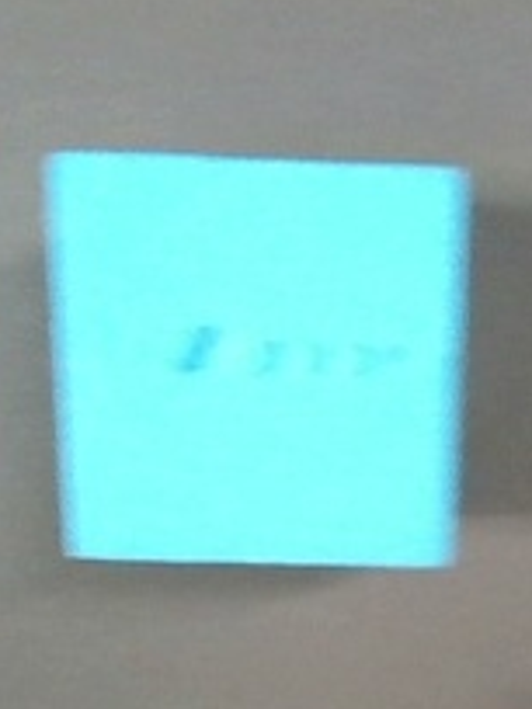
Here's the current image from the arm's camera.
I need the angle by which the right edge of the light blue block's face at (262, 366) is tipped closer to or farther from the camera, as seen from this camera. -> Closer to the camera by 8 deg
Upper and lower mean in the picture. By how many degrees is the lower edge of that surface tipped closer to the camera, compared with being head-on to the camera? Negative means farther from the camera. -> -2
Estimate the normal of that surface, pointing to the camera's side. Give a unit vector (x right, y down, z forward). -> x=-0.13, y=0.02, z=-0.99
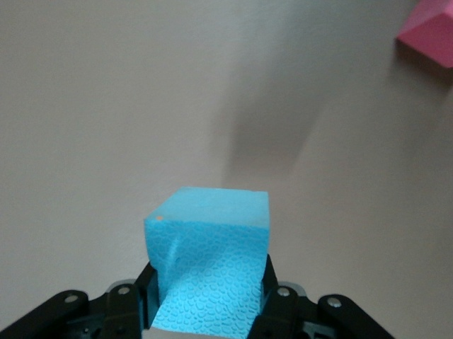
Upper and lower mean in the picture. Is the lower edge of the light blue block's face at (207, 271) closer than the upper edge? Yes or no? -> No
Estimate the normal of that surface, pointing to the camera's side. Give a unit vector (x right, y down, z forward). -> x=-0.10, y=0.13, z=-0.99
